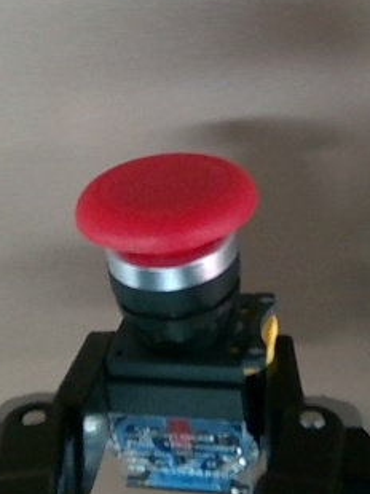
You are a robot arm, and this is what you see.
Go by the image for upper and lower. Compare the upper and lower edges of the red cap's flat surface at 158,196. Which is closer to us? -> The lower edge
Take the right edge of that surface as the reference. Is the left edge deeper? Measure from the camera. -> Yes
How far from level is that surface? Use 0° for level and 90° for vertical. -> 78 degrees
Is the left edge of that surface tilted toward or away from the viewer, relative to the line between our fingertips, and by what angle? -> Away from the viewer by 3 degrees
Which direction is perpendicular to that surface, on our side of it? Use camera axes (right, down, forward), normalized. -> (-0.10, -0.80, -0.59)
